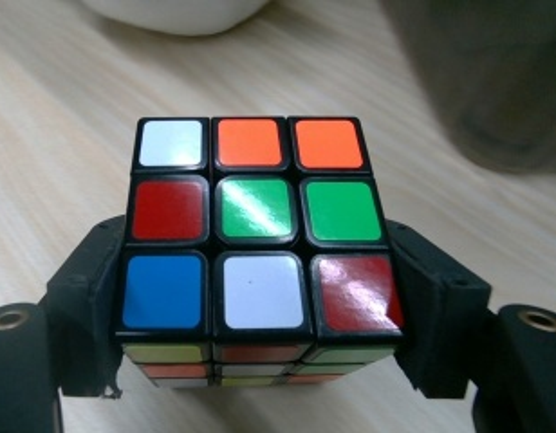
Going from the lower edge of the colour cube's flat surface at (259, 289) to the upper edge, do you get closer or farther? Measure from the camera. Farther
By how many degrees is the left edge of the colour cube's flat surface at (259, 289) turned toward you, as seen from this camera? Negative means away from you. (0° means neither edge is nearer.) 7
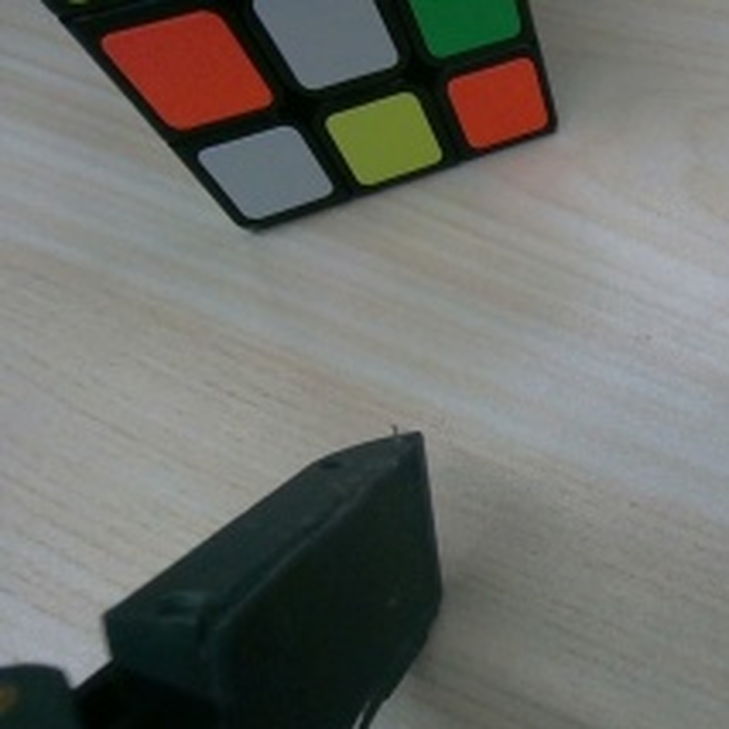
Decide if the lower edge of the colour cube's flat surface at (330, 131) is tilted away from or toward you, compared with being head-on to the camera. Away
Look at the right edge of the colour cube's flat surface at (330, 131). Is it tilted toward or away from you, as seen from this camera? Away
